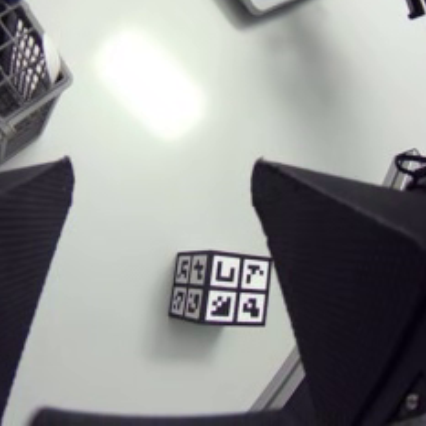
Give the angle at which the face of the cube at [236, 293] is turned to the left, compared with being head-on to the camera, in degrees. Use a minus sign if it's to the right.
-32
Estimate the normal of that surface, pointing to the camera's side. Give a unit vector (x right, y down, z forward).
(0.48, -0.11, -0.87)
